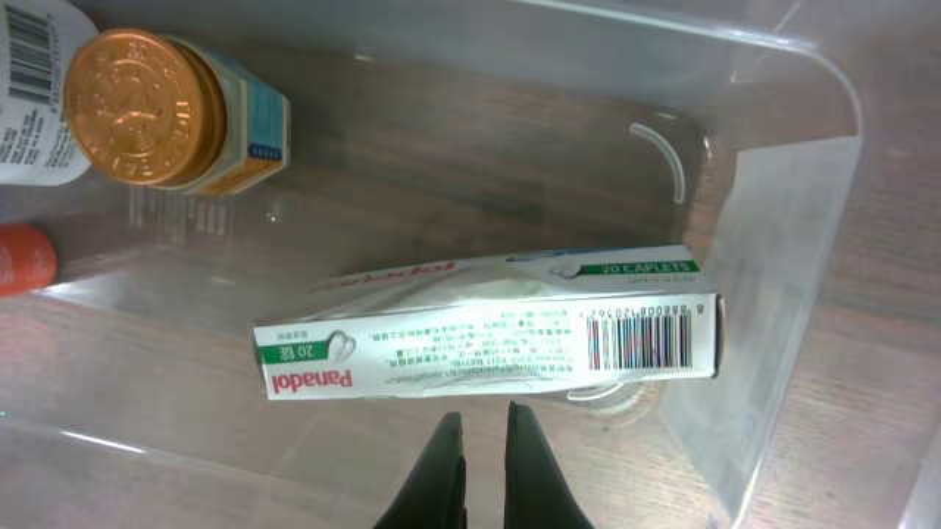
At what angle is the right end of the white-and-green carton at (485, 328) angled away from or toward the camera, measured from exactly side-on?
Toward the camera by 5°.
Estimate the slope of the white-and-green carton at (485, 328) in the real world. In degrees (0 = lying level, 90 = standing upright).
1°.
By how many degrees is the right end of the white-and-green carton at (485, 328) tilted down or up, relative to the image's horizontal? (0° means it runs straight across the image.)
Up by 6°.
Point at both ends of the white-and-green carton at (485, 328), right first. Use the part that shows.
(721, 302) and (254, 353)
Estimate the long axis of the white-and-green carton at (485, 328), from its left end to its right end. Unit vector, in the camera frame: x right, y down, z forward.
(0.99, -0.12, -0.08)
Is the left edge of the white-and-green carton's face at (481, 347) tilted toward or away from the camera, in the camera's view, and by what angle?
Away from the camera by 3°.
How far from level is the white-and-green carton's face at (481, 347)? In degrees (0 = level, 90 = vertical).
1°.
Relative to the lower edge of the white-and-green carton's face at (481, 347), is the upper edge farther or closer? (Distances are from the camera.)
Closer.
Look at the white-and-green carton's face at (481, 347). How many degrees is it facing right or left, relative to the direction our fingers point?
Left by 5°.
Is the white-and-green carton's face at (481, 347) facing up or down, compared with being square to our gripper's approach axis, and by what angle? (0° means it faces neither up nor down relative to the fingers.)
Up by 14°.
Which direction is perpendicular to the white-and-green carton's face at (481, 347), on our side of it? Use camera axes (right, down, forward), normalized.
(-0.08, 0.18, -0.98)
